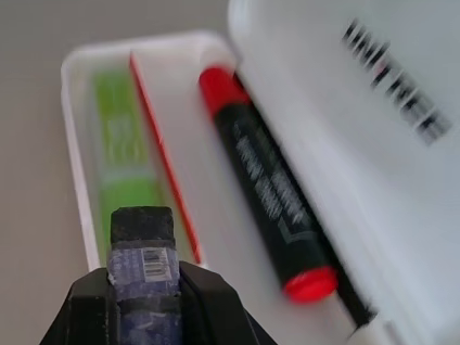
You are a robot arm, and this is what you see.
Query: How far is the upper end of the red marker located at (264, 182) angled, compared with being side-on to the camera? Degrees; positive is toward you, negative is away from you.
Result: -37
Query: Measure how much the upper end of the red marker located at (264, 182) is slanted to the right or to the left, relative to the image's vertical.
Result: 23 degrees left.
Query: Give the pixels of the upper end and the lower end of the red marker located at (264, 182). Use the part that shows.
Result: (213, 65) and (315, 301)
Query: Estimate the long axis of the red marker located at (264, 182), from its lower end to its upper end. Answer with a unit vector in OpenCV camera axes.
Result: (-0.29, -0.75, 0.60)
